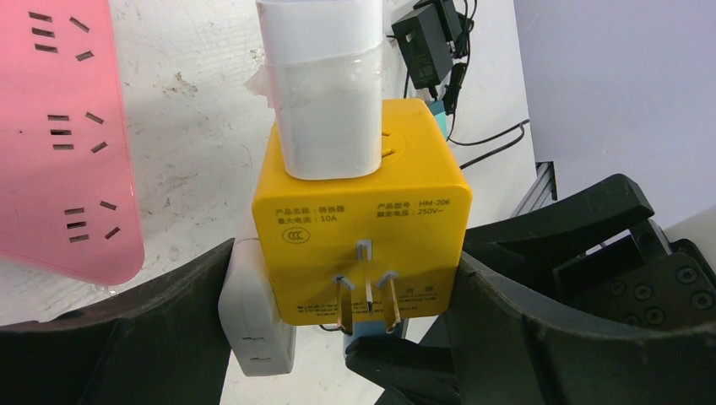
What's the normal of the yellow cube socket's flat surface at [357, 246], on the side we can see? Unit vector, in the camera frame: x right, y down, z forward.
(0.08, 0.58, -0.81)
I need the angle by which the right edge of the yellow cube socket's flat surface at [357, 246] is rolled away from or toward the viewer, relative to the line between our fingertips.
Away by 5 deg
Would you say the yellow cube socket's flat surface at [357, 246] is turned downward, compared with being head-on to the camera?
Yes
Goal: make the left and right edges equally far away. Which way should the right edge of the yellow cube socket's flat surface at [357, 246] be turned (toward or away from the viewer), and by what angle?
Turn it toward the viewer by 6 deg
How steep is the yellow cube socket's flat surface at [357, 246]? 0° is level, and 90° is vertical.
50 deg
